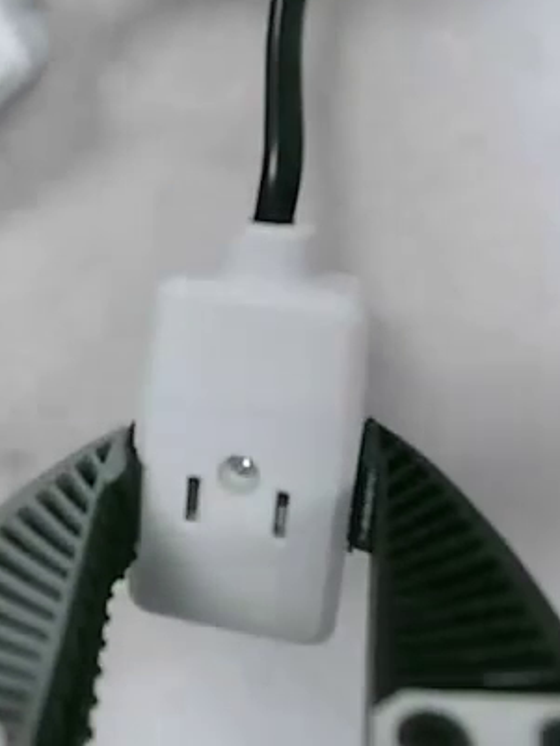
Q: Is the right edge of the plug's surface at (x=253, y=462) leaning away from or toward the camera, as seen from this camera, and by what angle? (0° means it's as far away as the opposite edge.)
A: toward by 7 degrees
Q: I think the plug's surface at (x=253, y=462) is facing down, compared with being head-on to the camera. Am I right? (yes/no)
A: yes
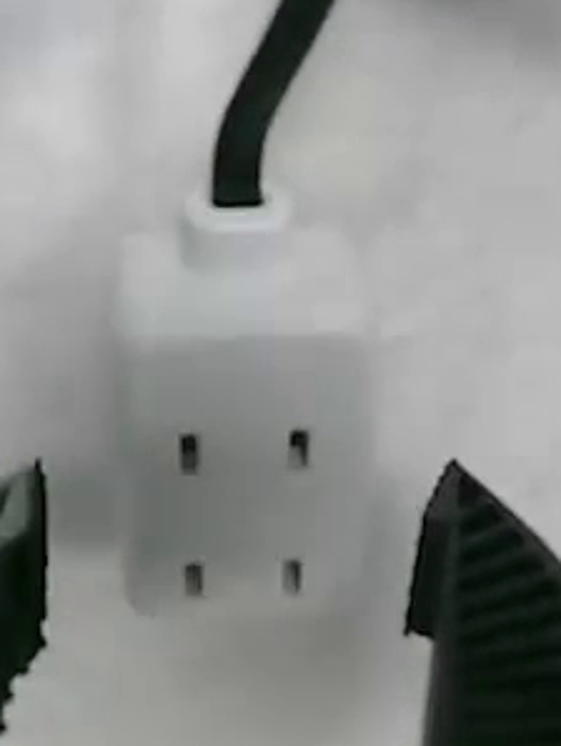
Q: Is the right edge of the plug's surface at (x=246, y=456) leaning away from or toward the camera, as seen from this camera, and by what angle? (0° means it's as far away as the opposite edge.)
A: away by 5 degrees
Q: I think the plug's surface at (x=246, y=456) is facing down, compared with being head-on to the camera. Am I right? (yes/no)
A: yes
